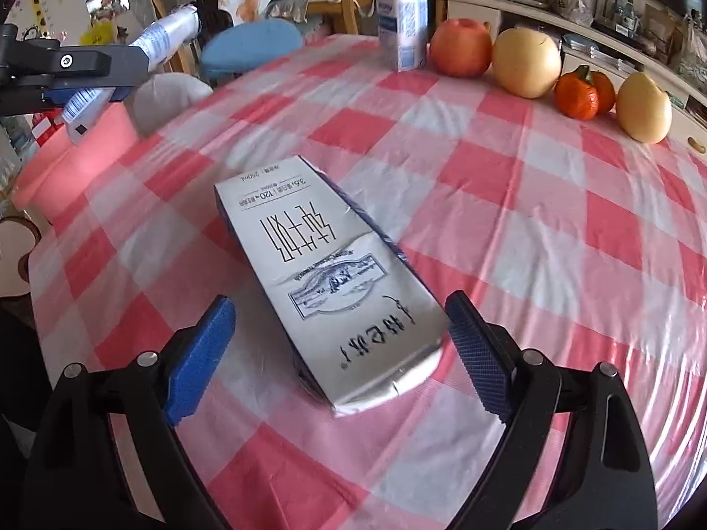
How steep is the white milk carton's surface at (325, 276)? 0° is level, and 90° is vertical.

4 deg

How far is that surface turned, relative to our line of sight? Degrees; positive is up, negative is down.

30

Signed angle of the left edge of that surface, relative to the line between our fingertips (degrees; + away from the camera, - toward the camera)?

2

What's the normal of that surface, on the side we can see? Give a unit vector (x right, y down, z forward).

x=0.00, y=-0.54, z=-0.84

